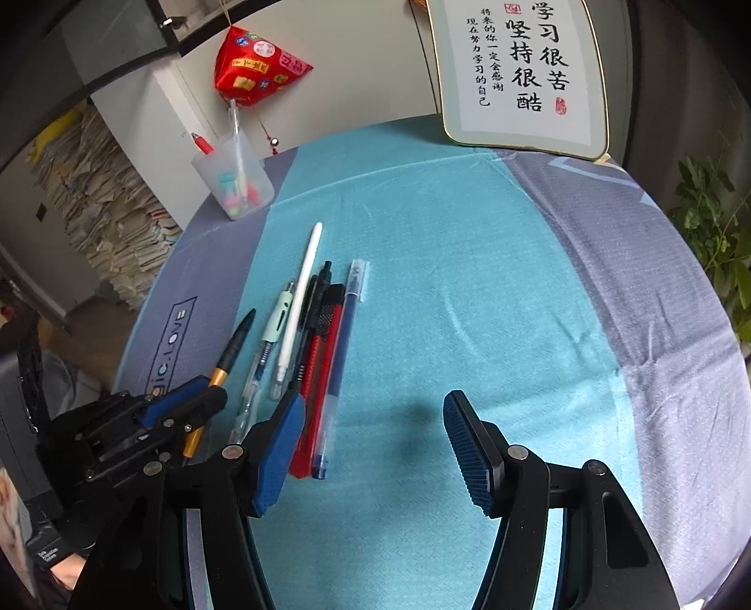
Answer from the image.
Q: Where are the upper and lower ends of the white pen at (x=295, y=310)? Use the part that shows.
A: (x=319, y=222) and (x=276, y=400)
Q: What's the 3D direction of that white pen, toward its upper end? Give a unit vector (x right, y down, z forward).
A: (0.06, -0.82, 0.57)
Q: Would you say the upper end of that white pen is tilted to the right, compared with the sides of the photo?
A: Yes.
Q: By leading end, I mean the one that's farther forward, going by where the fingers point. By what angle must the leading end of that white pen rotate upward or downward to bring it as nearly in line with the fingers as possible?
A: Turn it 43 deg downward.
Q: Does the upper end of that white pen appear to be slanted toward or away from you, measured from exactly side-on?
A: Away from me.
